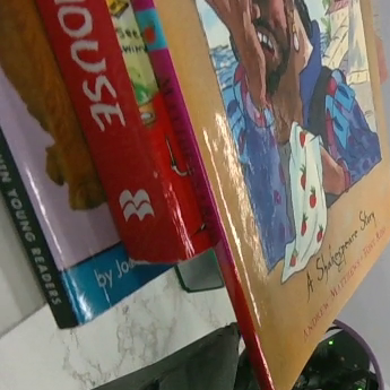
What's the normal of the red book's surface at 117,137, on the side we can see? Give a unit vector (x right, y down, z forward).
(-0.47, 0.27, -0.84)

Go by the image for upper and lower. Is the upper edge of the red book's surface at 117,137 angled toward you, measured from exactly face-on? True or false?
True.

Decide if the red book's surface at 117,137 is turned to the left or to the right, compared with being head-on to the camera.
To the left.

